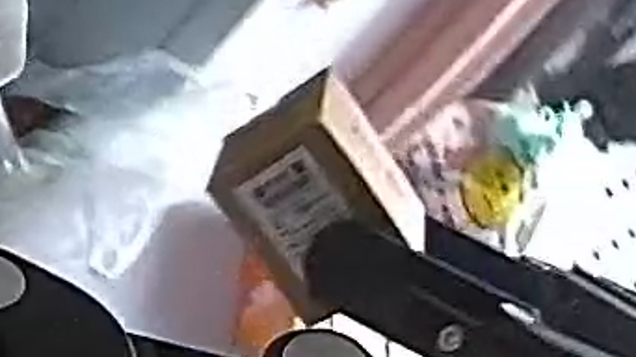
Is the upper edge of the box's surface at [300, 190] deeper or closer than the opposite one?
closer

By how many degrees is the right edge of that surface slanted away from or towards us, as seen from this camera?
5° towards

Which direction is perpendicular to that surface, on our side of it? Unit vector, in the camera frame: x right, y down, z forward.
(-0.05, 0.52, -0.85)

